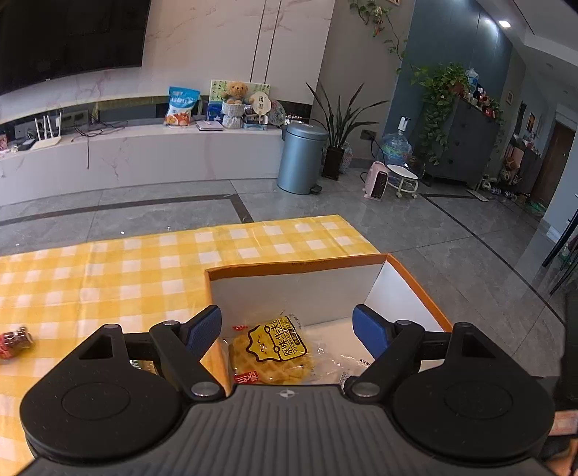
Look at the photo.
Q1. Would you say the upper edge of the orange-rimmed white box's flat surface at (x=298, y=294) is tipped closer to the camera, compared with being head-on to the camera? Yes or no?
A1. yes

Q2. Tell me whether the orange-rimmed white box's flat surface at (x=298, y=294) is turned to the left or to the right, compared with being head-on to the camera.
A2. to the right

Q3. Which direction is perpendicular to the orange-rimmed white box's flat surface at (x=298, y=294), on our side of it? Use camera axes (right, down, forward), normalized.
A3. [0.35, 0.57, -0.74]

